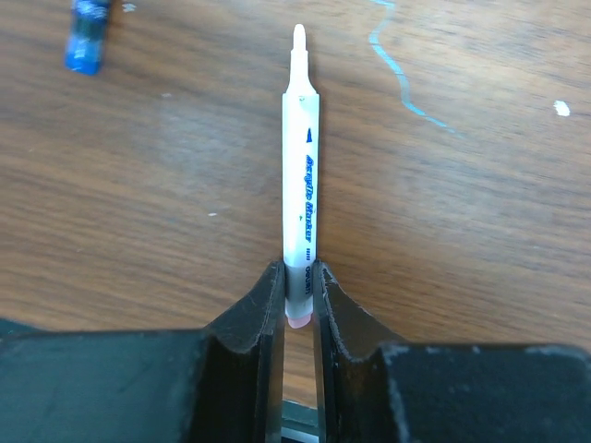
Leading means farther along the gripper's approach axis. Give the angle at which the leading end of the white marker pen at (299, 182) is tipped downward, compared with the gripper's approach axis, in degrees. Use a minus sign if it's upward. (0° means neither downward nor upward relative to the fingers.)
-57
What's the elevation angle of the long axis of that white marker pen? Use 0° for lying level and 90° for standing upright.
4°
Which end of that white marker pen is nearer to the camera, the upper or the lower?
Upper
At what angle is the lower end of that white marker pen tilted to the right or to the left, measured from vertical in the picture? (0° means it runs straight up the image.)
0°
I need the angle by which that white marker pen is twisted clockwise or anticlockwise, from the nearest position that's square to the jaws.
0°
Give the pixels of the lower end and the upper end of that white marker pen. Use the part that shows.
(299, 327) and (300, 24)
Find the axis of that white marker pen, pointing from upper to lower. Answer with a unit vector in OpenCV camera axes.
x=0.00, y=0.96, z=0.28
